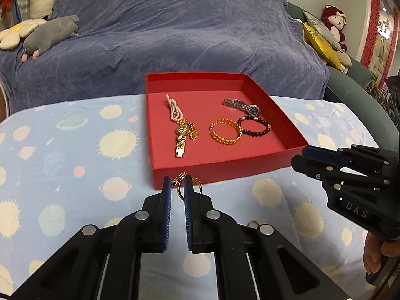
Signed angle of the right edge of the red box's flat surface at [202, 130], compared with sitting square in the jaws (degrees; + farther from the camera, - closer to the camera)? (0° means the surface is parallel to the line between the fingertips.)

2

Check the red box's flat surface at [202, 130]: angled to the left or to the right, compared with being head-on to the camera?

Right.

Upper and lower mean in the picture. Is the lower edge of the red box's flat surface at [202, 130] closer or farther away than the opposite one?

Closer.

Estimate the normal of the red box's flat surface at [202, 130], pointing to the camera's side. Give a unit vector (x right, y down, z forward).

(0.14, -0.64, -0.75)

